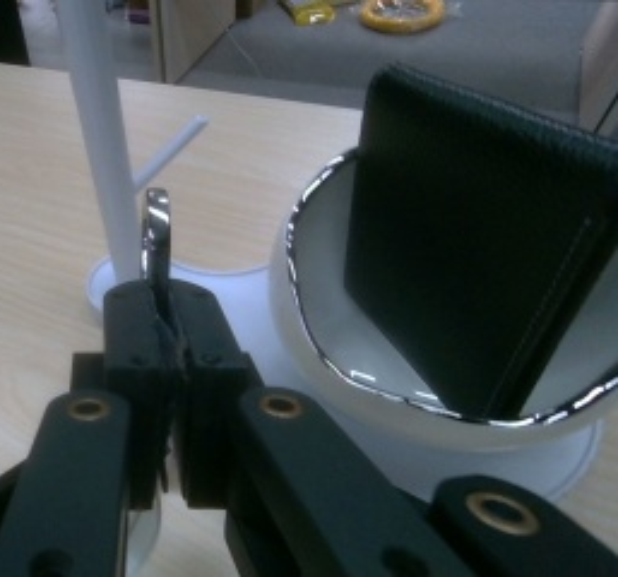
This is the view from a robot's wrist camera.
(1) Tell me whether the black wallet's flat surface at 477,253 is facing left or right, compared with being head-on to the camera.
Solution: left
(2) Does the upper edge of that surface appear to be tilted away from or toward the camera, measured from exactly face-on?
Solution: toward
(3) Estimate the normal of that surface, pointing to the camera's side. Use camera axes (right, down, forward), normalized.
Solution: [-0.86, 0.27, -0.43]
